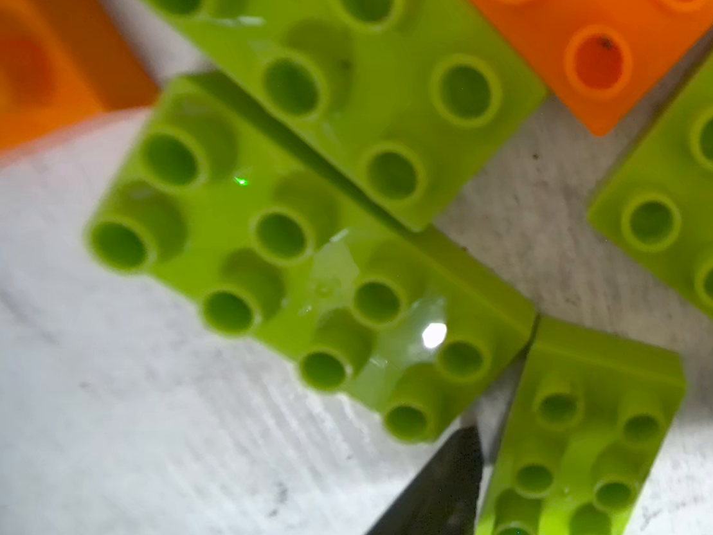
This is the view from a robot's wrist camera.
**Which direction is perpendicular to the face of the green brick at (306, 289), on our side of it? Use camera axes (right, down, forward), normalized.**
x=-0.42, y=0.39, z=-0.82

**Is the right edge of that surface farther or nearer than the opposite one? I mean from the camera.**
nearer

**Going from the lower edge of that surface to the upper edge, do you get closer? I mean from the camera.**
yes

